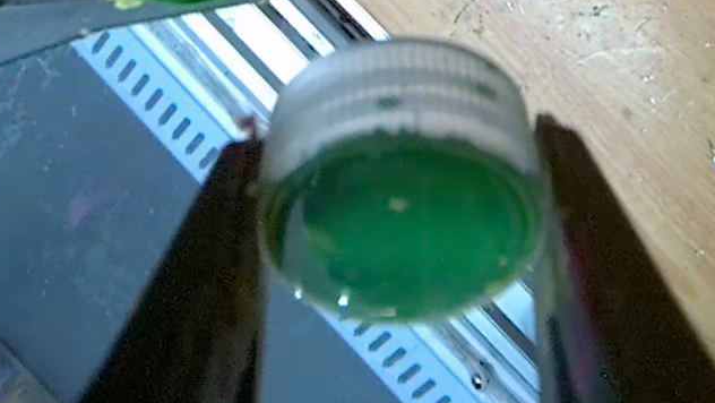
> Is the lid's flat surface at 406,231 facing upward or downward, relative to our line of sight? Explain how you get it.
Normal (right, down, forward): (-0.06, 0.70, -0.71)
Result: down
